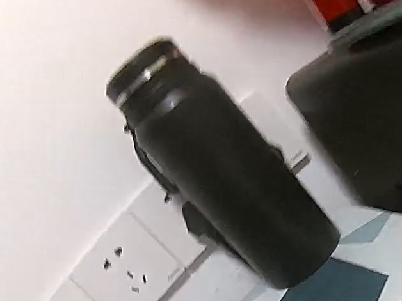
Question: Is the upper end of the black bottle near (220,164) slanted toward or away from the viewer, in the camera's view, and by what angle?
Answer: toward by 5°

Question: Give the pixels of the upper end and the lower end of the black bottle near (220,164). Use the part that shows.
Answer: (128,60) and (314,271)

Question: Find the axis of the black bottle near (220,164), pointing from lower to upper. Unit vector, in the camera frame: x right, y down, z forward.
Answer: [-0.67, -0.74, -0.03]

